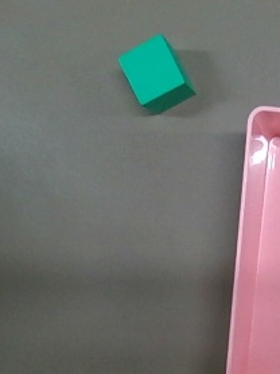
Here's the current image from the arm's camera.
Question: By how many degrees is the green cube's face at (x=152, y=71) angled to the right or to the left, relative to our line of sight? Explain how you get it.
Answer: Normal (right, down, forward): [-0.33, 0.00, -0.94]
Result: Left by 18 deg.

